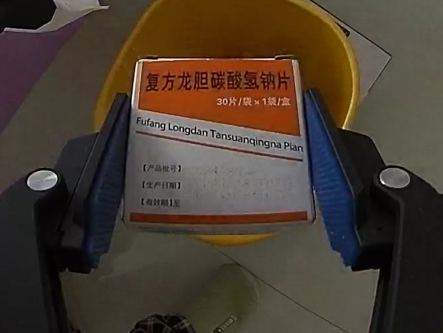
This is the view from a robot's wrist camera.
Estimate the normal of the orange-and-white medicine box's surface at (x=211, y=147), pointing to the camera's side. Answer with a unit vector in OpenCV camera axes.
(-0.02, -0.24, -0.97)

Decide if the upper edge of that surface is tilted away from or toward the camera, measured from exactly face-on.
away from the camera

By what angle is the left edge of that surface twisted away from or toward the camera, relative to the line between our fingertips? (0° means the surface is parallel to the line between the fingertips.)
away from the camera by 1 degree

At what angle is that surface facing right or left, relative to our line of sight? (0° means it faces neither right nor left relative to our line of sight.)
left by 2 degrees

